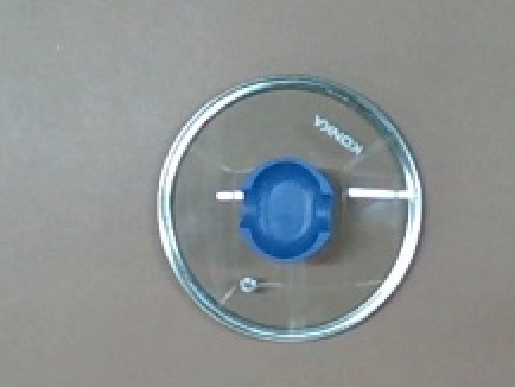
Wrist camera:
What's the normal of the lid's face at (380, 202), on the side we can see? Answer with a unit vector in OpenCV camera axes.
(-0.09, 0.00, -1.00)
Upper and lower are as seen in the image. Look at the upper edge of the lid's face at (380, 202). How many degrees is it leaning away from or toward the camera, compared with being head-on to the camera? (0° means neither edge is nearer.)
0 degrees
